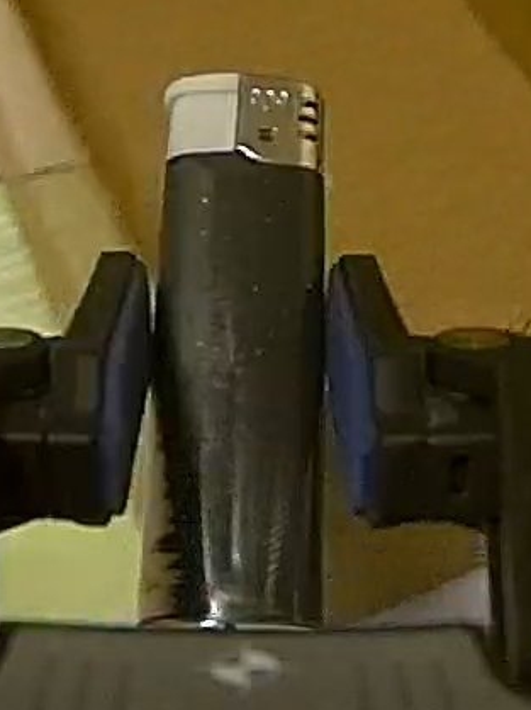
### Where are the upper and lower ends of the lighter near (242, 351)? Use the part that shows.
(245, 72) and (239, 627)

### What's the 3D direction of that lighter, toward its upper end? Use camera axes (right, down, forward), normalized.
[0.00, -0.90, 0.45]

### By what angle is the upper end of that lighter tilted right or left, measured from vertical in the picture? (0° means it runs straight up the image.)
right by 1°

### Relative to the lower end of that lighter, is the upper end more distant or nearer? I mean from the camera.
more distant

